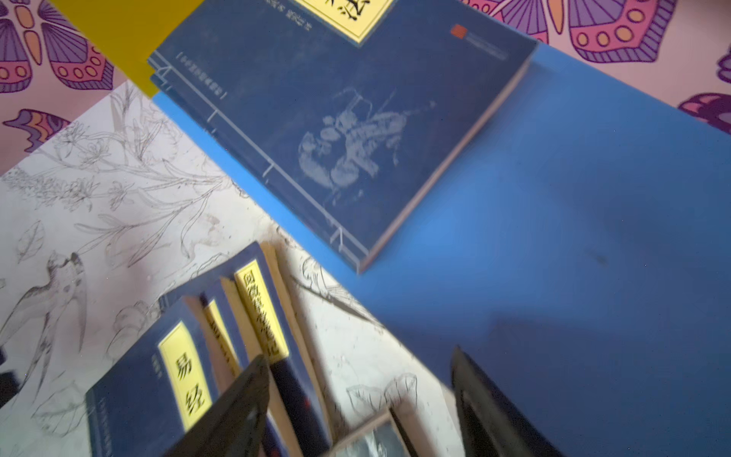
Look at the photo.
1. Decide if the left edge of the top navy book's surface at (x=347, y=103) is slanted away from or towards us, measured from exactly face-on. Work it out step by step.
Normal (right, down, forward): [-0.11, -0.18, -0.98]
Result: away from us
